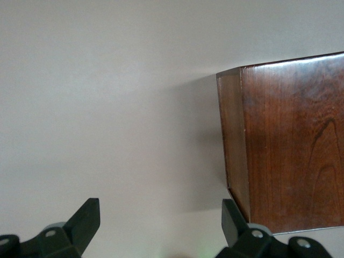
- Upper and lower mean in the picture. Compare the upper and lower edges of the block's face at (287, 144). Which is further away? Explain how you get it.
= Normal (right, down, forward): (-0.02, 0.20, -0.98)
Result: lower
